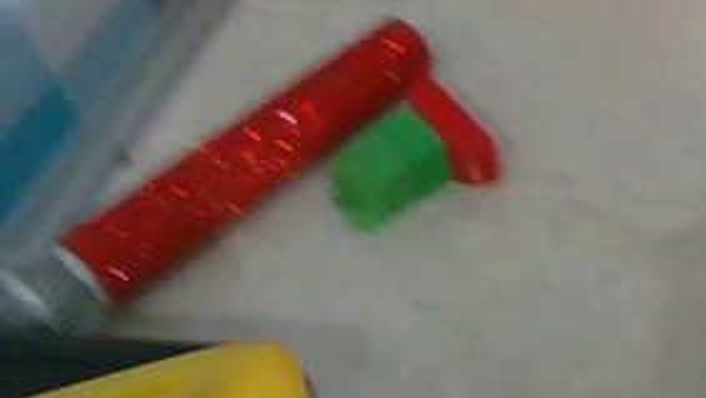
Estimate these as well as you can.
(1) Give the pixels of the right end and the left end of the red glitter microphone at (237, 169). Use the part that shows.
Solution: (423, 38) and (6, 329)
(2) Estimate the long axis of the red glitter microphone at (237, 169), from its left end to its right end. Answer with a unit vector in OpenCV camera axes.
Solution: (0.74, -0.61, 0.28)
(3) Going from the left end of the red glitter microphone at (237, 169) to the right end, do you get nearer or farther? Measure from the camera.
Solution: farther
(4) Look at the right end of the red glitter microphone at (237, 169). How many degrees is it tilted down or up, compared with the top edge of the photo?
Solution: up by 35°
